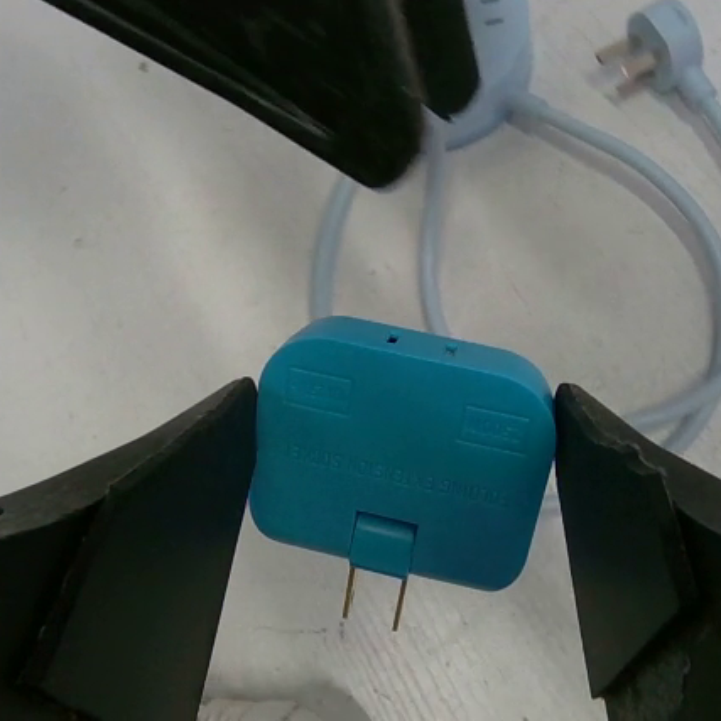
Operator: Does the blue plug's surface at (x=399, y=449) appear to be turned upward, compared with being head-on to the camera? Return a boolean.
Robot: False
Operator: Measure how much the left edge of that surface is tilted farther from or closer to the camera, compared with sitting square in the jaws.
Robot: 7° farther
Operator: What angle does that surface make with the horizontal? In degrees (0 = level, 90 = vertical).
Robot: 33°
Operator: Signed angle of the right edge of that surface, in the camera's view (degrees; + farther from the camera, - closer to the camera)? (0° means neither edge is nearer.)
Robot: -12
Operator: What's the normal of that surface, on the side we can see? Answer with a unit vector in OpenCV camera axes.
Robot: [-0.24, 0.31, -0.92]
